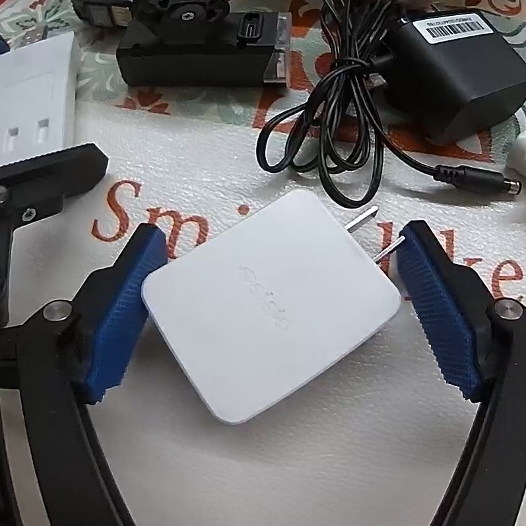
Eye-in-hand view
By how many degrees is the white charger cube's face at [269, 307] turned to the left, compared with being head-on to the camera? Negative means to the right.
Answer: 2
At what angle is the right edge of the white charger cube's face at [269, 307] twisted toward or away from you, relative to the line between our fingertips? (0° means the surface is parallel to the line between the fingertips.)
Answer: 1° toward
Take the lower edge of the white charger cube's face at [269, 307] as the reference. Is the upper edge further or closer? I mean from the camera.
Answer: Further
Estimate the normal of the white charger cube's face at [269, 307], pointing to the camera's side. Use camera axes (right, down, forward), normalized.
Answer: (-0.05, -0.33, -0.94)
